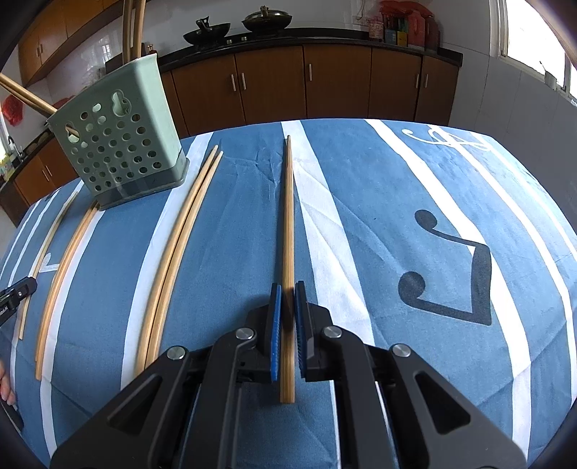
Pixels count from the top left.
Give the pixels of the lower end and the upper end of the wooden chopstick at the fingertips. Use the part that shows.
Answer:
column 287, row 403 and column 289, row 135
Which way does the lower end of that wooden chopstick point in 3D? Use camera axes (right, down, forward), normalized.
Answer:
(-0.01, 0.75, -0.66)
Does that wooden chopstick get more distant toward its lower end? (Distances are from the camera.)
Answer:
no
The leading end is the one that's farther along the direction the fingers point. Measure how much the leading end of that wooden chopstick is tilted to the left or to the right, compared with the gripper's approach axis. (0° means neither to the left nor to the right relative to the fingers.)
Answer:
1 degree to the right
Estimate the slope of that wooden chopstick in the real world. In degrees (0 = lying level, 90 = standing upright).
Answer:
1 degree
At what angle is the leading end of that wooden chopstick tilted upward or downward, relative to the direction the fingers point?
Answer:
34 degrees upward
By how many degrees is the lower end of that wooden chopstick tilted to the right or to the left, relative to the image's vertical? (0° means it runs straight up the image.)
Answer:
1 degree to the left
